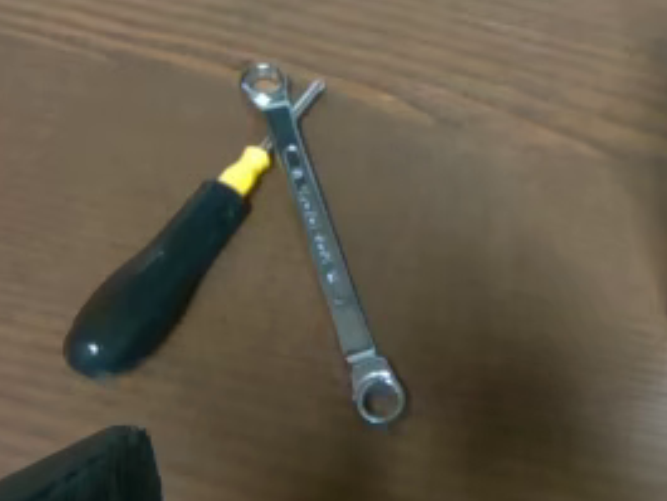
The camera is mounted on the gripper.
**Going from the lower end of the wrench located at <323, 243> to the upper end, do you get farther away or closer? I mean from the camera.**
farther away

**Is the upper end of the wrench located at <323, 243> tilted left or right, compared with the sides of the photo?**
left

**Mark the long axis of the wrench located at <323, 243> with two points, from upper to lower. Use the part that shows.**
<261, 61> and <386, 424>

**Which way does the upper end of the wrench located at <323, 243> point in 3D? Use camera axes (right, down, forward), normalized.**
[-0.29, -0.82, 0.49]

